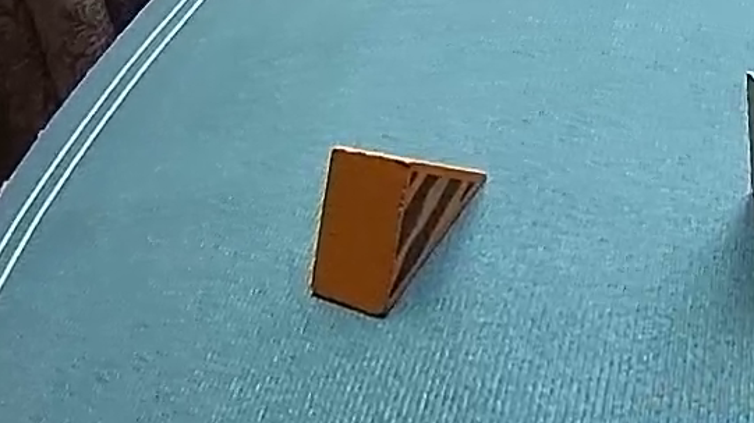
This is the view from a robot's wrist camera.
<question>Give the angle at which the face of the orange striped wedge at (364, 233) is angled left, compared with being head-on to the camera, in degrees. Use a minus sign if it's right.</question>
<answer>38</answer>
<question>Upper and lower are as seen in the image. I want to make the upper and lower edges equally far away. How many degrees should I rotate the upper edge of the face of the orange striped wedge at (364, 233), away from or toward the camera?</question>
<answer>Turn it 3° toward the camera</answer>
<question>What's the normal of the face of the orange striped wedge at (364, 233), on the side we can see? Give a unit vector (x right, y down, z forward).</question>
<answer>x=-0.60, y=-0.06, z=-0.80</answer>
